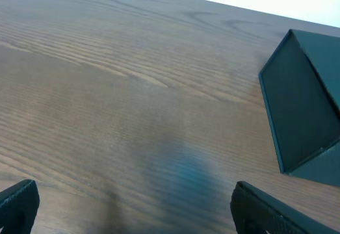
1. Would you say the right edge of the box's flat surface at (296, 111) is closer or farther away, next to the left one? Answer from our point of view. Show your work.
Normal (right, down, forward): [-0.97, -0.21, -0.09]
Result: closer
